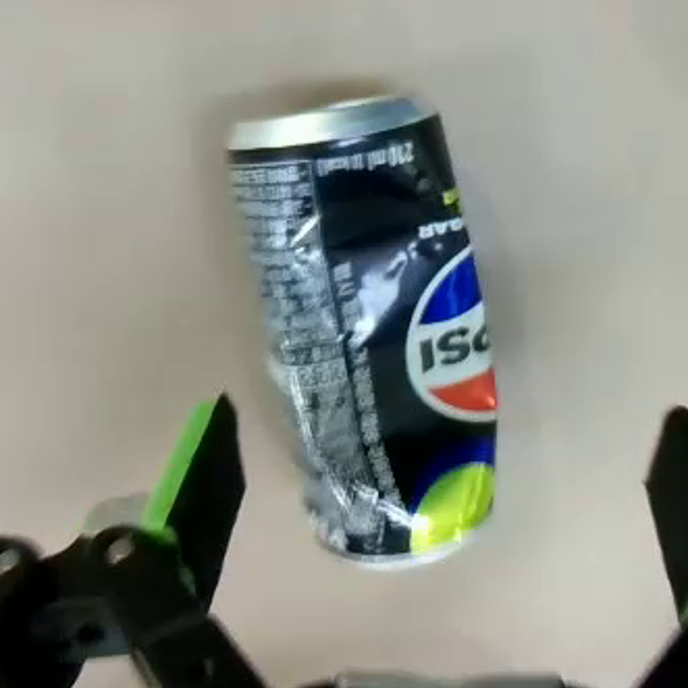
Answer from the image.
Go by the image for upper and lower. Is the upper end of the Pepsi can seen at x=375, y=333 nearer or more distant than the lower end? Nearer.
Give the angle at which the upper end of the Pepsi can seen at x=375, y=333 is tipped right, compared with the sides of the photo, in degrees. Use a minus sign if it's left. -9
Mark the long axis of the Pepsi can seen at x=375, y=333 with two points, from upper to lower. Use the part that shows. x=338, y=101 and x=413, y=564
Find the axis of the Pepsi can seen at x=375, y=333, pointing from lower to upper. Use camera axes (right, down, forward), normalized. (-0.16, -0.93, -0.33)
